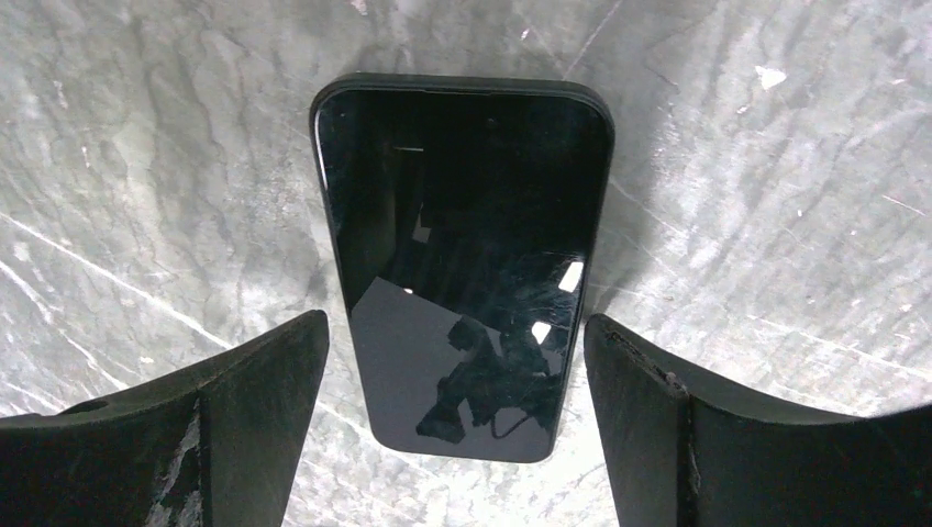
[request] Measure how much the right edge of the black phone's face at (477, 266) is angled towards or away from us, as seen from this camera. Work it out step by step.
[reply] Normal (right, down, forward): (-0.10, 0.59, -0.80)
Result: 6° towards us
